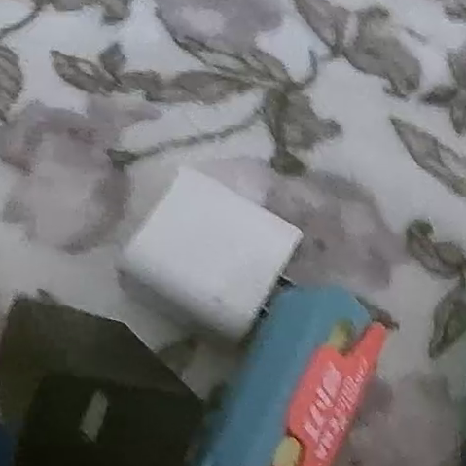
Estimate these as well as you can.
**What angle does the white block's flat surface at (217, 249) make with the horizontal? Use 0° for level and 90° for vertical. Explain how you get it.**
Normal (right, down, forward): x=0.17, y=-0.43, z=-0.89
Up: x=0.13, y=-0.44, z=-0.89
Result: 2 degrees

